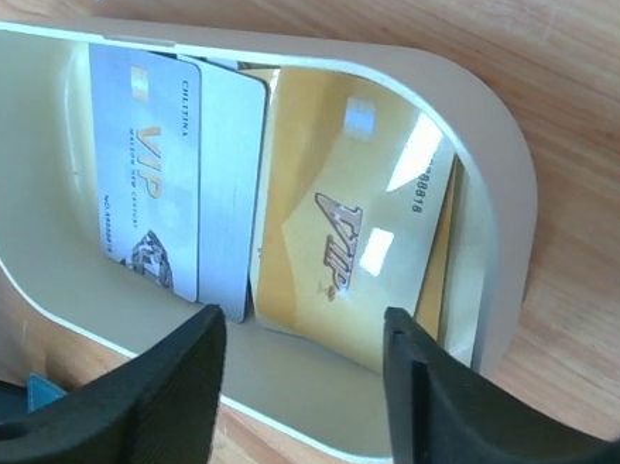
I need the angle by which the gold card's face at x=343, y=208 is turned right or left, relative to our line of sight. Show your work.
Normal (right, down, forward): [-0.53, 0.32, -0.78]
Result: 31° left.
